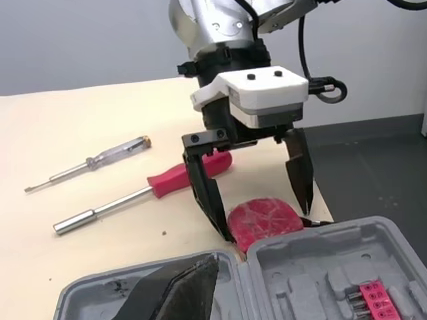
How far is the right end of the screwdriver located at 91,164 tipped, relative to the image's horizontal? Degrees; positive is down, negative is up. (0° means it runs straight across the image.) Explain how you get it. Ends: right 150,140; left 25,191
Result: -22
